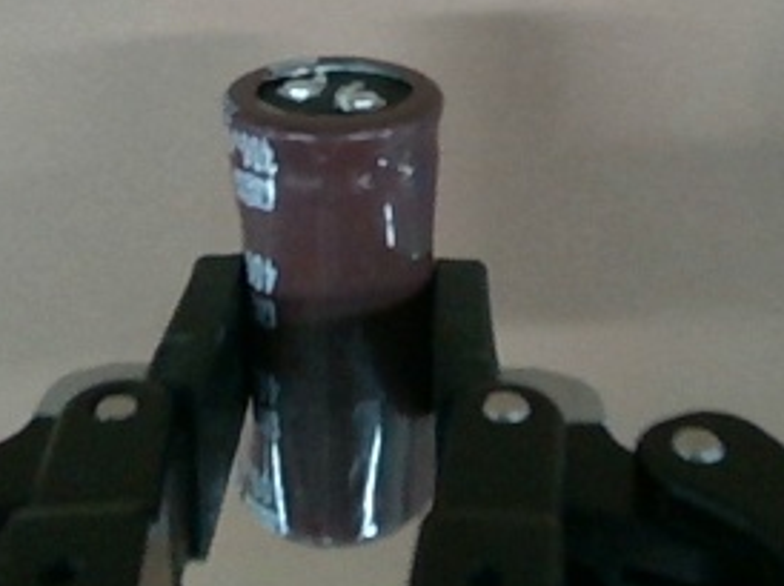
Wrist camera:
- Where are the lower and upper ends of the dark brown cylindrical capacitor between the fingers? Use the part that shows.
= column 337, row 543 and column 335, row 58
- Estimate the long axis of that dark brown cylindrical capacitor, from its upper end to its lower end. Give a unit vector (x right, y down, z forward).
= (0.00, 0.88, 0.47)
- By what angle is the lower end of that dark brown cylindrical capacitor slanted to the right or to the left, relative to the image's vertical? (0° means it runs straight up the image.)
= 0°
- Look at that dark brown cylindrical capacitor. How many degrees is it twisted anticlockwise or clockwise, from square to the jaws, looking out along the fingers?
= 2° clockwise
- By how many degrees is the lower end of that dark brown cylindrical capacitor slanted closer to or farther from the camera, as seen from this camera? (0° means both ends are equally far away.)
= 29° farther
